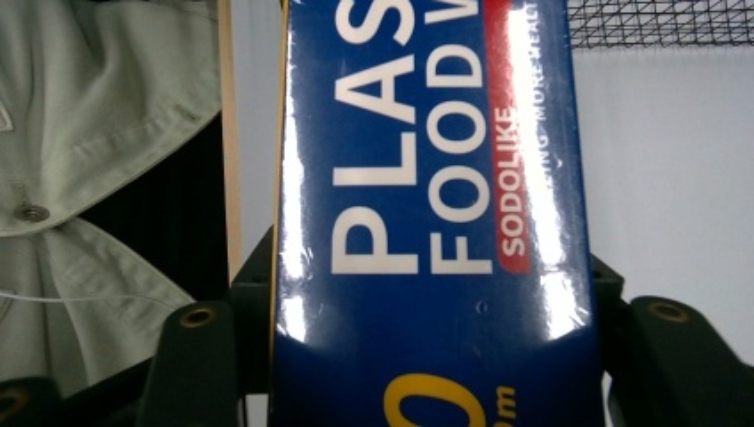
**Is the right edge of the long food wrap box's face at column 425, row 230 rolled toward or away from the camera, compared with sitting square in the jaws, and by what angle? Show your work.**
Normal (right, down, forward): (-0.06, -0.15, -0.99)
Line between the fingertips: (1.00, 0.01, 0.01)
Result: Toward by 4°

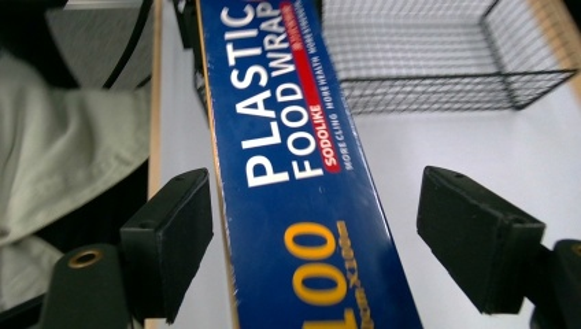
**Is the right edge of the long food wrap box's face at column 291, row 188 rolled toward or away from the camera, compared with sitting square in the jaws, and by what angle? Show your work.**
Normal (right, down, forward): (0.02, -0.38, -0.93)
Line between the fingertips: (1.00, 0.01, 0.01)
Result: Away by 1°

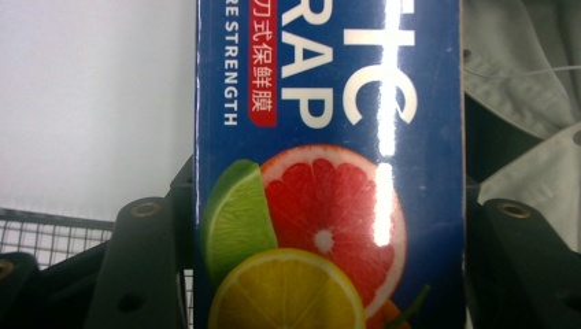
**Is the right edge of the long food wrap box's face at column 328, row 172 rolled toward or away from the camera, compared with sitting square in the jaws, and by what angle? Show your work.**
Normal (right, down, forward): (0.01, 0.05, -1.00)
Line between the fingertips: (1.00, 0.00, 0.00)
Result: 0°

